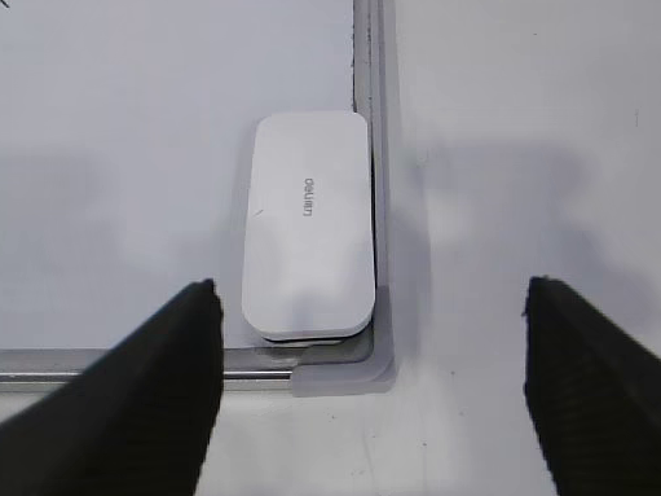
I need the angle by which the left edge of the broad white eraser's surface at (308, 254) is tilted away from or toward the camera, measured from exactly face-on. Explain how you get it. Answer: Normal (right, down, forward): x=-0.07, y=-0.48, z=-0.87
Result: Away by 7 degrees.
